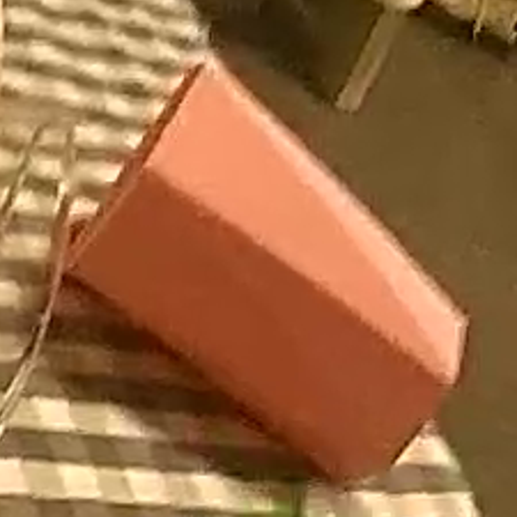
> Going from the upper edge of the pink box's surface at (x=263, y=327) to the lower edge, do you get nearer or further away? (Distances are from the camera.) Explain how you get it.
Normal (right, down, forward): [-0.03, 0.52, -0.85]
Result: further away
